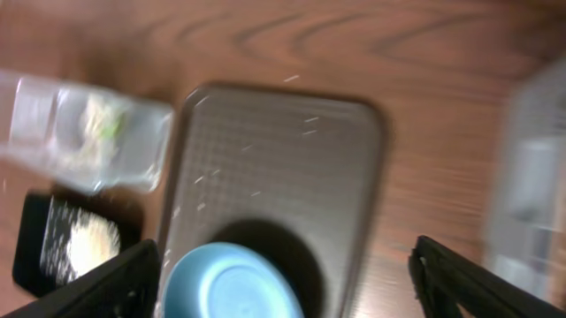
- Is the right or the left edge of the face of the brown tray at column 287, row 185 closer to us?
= the right edge
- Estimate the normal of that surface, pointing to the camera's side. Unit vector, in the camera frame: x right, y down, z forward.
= [-0.39, -0.05, -0.92]
